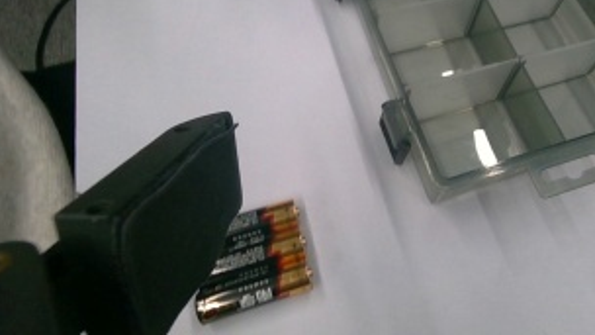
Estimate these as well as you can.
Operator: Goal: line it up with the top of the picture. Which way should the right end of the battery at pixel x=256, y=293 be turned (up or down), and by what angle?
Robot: turn it down by 16°
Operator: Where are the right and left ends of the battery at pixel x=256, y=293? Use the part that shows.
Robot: x=311, y=277 and x=196, y=311
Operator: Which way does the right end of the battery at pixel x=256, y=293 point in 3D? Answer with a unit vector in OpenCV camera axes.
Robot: x=0.97, y=-0.23, z=-0.06
